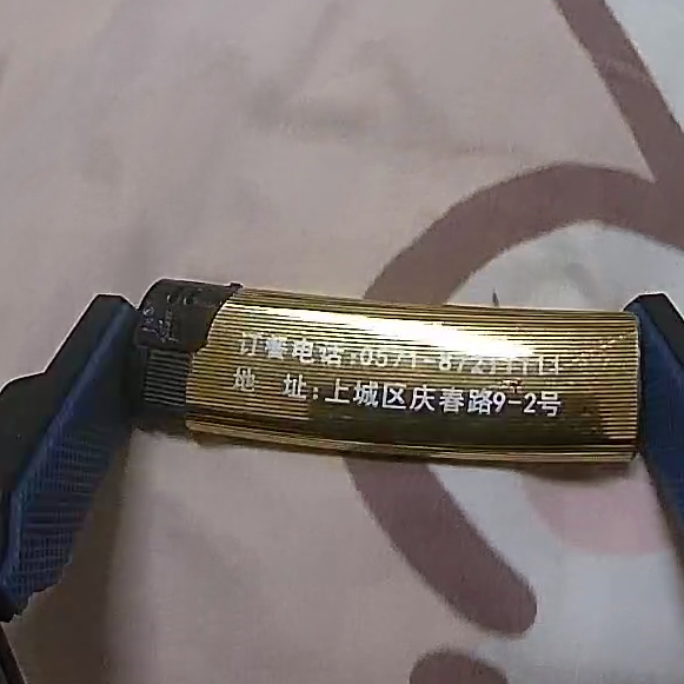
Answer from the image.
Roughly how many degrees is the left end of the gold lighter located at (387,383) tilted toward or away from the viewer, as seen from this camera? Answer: 7° away from the viewer
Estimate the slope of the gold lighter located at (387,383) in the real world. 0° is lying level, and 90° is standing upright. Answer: 3°
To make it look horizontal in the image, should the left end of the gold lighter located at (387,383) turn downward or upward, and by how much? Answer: turn it 6° downward
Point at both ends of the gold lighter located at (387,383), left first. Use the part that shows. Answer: (133,344) and (643,399)
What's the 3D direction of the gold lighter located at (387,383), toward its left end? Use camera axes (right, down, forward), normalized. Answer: [-0.98, -0.11, 0.17]
